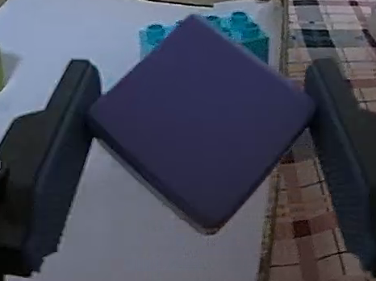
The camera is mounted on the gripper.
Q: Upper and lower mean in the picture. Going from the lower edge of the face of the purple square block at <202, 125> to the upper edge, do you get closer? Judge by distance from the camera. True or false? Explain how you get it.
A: Normal (right, down, forward): x=-0.03, y=-0.31, z=-0.95
Result: false
